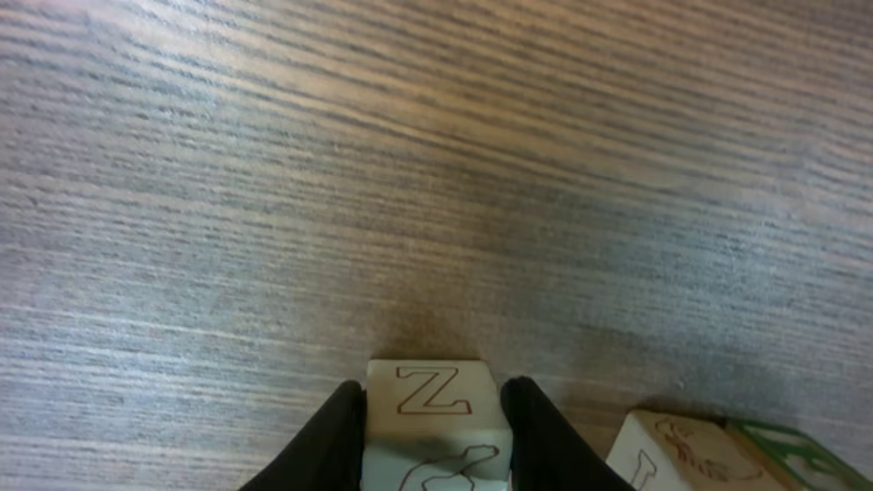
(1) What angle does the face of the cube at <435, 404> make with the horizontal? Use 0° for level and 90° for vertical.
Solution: 87 deg
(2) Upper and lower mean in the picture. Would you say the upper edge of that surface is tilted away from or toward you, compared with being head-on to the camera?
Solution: away from me
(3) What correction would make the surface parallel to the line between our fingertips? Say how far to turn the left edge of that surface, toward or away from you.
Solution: turn it 2 deg away from me
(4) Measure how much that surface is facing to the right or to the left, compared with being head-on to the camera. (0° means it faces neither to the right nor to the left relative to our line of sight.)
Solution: 5 deg to the right
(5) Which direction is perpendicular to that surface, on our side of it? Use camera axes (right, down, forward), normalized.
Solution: (0.04, -0.98, -0.19)
